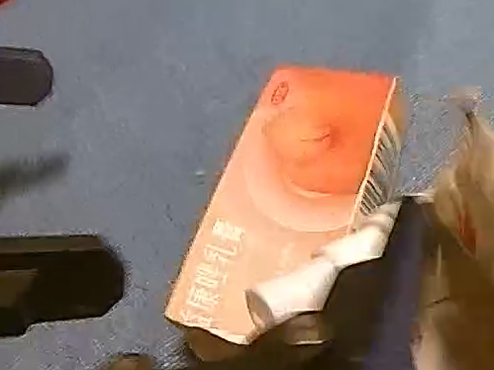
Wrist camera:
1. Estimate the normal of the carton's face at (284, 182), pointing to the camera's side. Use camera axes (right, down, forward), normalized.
x=-0.26, y=-0.54, z=-0.80
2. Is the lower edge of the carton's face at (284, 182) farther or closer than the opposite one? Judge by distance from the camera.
Closer.
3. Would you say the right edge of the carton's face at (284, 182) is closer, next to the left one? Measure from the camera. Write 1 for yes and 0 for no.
1
